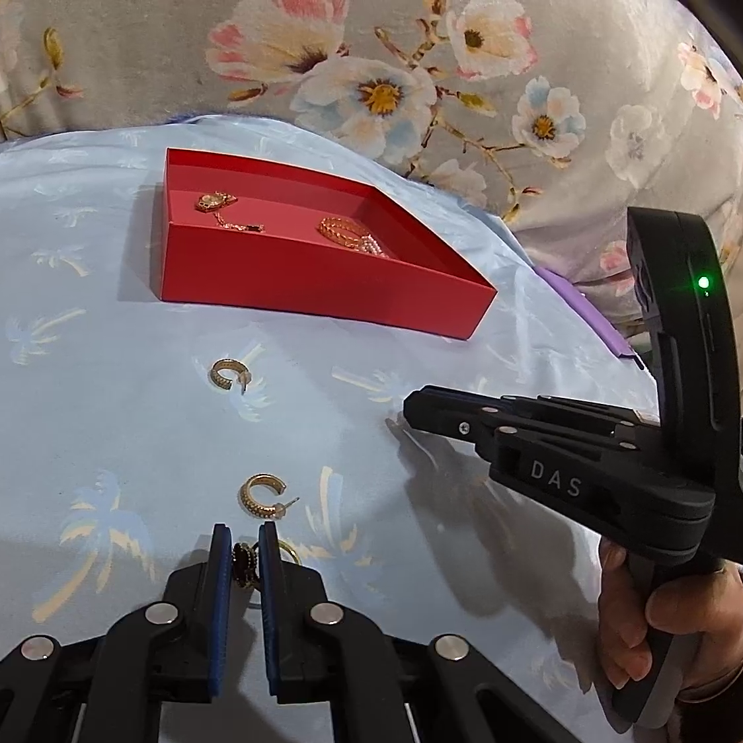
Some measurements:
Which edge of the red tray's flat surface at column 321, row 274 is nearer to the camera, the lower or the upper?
the upper edge
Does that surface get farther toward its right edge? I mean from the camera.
yes
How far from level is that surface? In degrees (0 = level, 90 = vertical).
89 degrees
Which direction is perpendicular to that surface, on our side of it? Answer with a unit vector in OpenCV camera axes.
[0.36, 0.68, -0.64]
